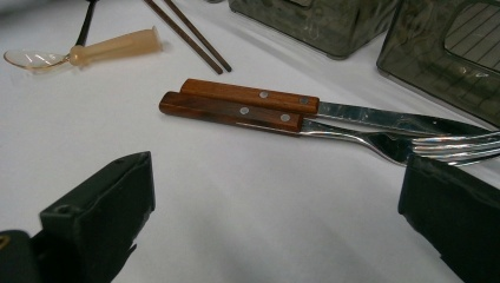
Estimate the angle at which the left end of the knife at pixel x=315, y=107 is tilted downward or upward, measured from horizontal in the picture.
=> upward by 9°
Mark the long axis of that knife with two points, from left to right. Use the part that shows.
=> x=181, y=85 and x=487, y=136
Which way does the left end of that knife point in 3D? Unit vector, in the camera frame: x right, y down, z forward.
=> (-0.96, -0.19, 0.18)
